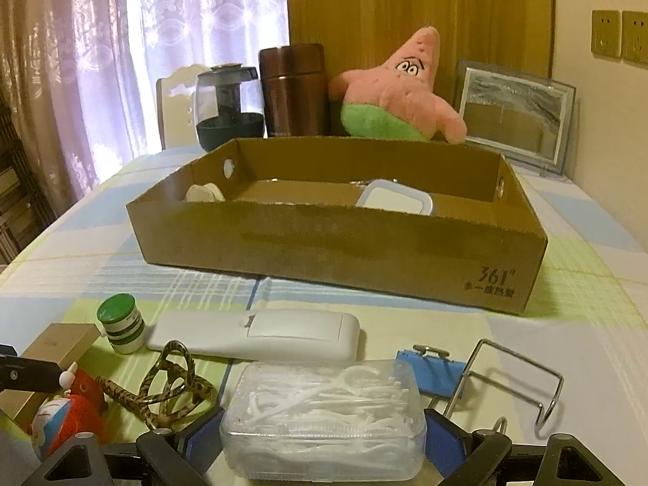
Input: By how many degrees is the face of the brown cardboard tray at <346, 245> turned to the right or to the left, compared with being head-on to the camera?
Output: 15 degrees left
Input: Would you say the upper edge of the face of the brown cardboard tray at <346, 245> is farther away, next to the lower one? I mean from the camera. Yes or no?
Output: no
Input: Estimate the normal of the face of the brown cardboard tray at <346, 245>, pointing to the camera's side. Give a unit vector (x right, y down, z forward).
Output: [-0.28, 0.50, -0.82]
